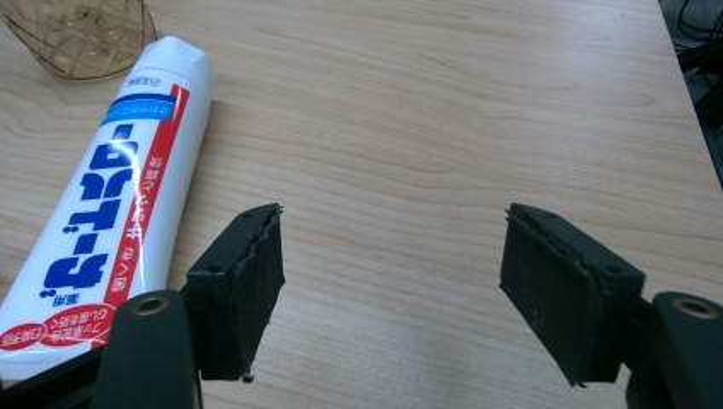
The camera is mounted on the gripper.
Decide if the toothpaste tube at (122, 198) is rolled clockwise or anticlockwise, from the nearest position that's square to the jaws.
Clockwise

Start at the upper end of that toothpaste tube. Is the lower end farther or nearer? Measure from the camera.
Nearer

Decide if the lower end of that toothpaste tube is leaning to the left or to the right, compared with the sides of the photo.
Left

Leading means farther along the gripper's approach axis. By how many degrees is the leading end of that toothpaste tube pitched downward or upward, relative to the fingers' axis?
46° up

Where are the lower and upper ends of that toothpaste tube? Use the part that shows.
(30, 381) and (197, 48)

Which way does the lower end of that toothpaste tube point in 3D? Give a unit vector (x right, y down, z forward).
[-0.15, 0.88, -0.44]

